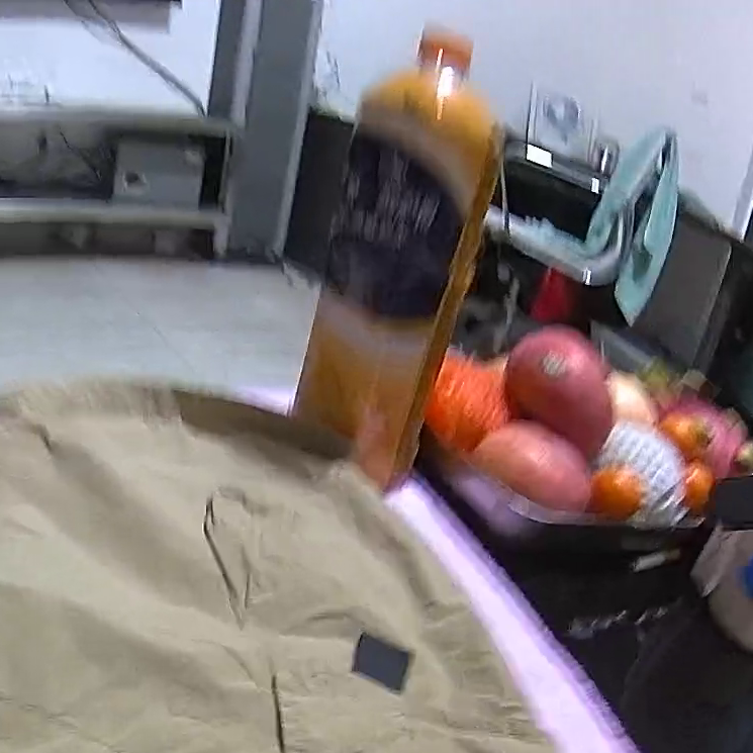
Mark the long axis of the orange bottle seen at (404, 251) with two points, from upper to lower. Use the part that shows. (449, 32) and (343, 473)
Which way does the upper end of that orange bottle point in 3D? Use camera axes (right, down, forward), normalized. (0.28, -0.91, -0.30)
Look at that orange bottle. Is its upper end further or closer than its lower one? Closer.
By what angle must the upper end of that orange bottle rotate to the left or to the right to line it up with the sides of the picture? Turn it left by 14°.
